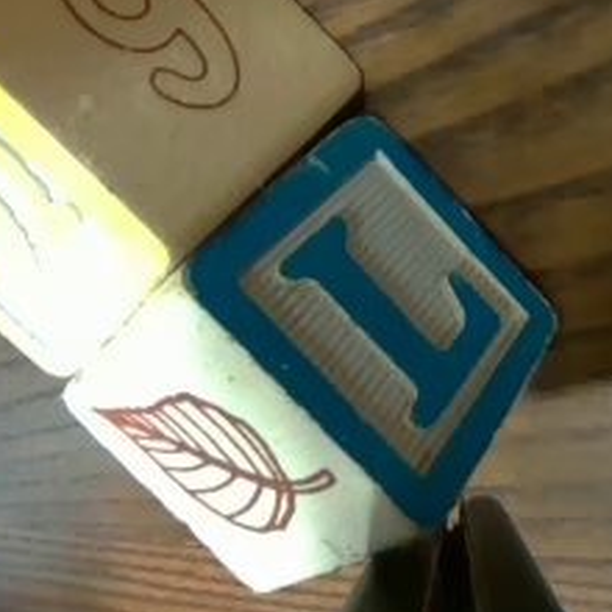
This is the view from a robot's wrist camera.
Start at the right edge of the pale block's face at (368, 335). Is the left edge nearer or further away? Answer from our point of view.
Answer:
nearer
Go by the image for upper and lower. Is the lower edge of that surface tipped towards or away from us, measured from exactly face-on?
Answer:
towards
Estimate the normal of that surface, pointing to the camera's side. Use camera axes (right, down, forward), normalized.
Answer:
x=0.45, y=-0.25, z=-0.86
